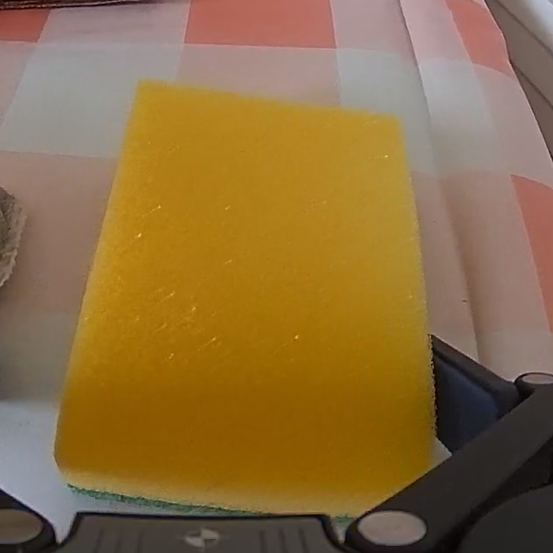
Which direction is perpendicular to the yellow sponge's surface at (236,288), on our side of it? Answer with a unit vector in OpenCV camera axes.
(0.04, -0.48, -0.88)
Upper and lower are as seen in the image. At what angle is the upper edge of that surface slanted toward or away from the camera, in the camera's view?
Away from the camera by 28°
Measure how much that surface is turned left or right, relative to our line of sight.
0°
